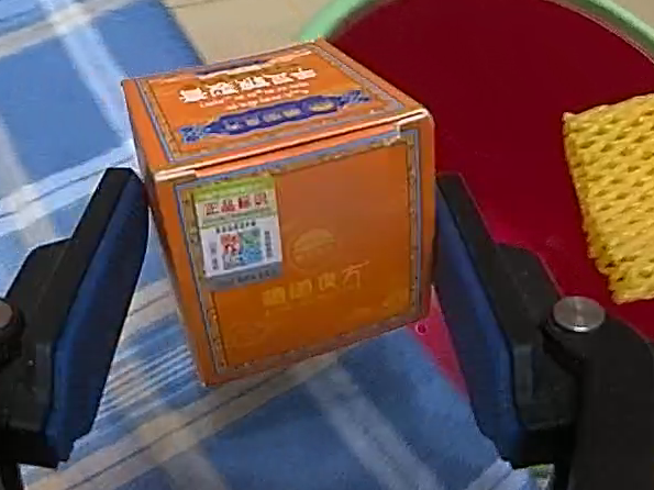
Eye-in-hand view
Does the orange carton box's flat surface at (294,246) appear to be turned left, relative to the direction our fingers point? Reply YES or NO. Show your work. Normal (right, down, forward): [0.31, 0.46, -0.83]
Fingers: [-0.06, -0.57, 0.82]
Result: NO
